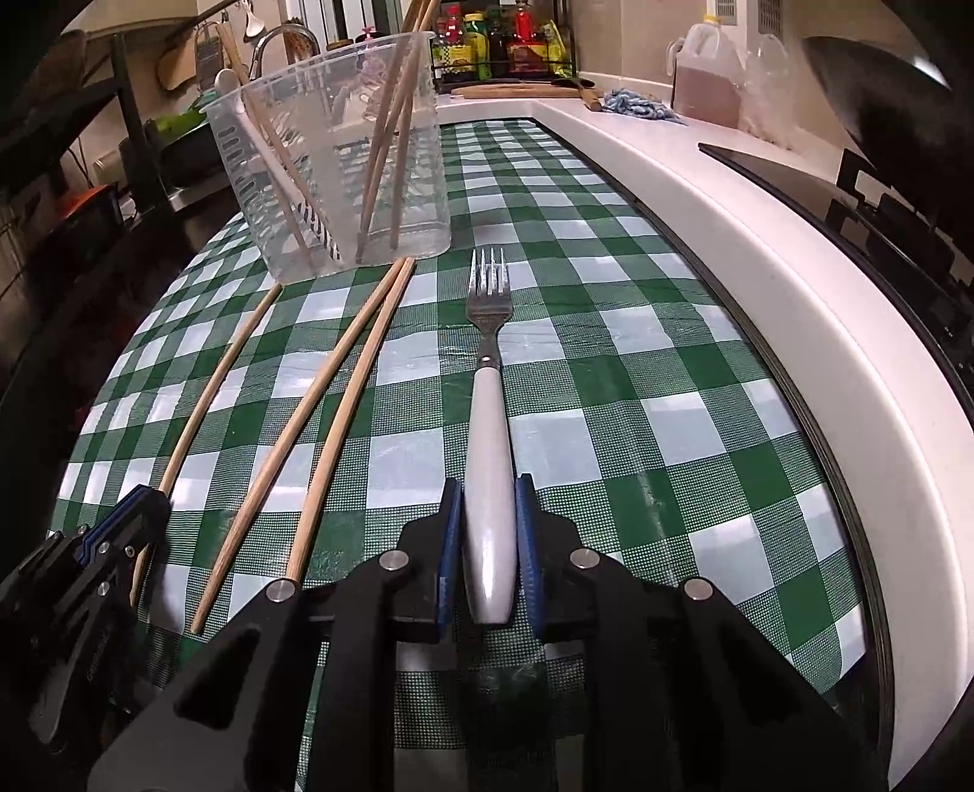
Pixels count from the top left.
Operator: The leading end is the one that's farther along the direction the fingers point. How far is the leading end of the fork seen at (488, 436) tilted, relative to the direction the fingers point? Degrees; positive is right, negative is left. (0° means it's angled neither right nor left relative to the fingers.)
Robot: 0
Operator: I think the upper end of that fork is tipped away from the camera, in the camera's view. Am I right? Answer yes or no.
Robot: Yes
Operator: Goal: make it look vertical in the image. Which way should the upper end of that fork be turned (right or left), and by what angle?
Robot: 0°
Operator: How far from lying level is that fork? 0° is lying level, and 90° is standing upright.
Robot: 4°
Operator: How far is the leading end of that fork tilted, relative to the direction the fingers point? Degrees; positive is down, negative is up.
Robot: -33
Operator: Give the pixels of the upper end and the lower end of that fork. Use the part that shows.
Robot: (488, 247) and (489, 624)
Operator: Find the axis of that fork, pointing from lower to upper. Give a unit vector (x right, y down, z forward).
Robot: (0.00, -0.73, 0.68)
